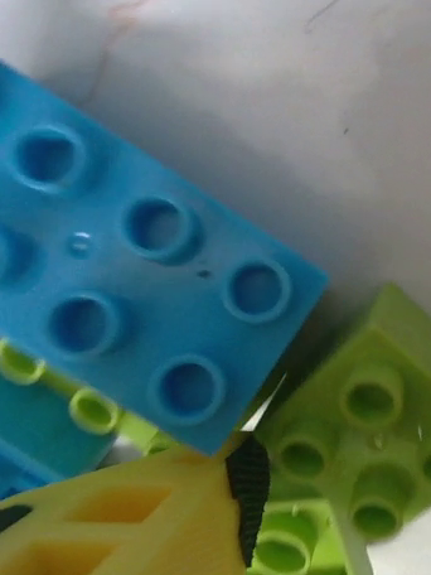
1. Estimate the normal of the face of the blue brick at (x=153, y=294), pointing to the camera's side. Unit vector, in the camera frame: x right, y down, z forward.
x=-0.21, y=0.00, z=-0.98
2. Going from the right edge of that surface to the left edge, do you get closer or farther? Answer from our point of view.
farther
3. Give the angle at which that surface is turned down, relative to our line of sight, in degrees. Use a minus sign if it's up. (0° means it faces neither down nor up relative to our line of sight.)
1
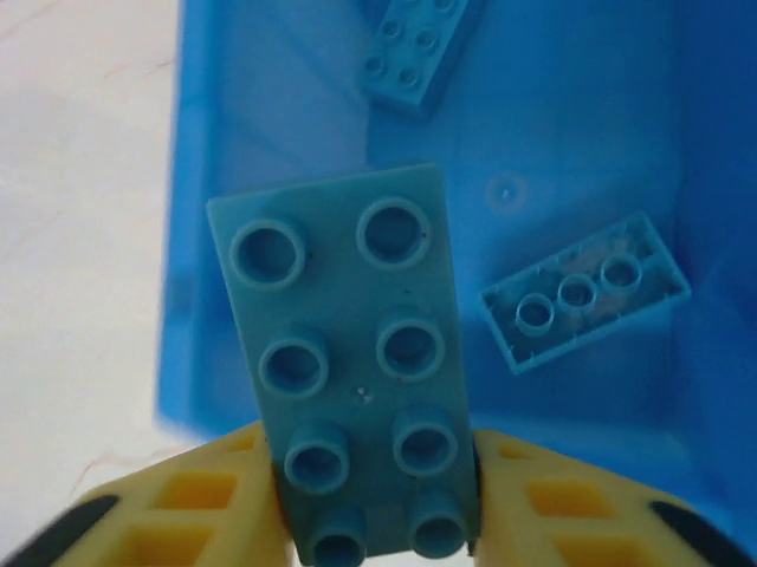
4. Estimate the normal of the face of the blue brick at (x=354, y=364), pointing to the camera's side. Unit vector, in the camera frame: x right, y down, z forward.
x=0.02, y=0.24, z=-0.97
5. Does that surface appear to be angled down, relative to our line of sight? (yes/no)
yes
